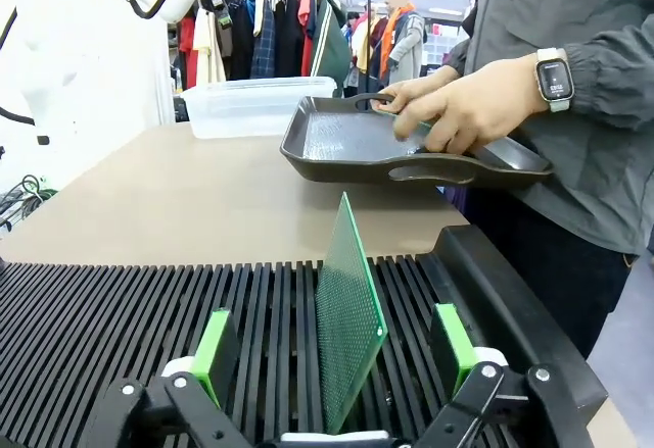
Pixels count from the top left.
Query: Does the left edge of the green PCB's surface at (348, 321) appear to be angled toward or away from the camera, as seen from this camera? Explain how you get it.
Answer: Normal (right, down, forward): [-0.97, -0.17, -0.16]
Result: Away.
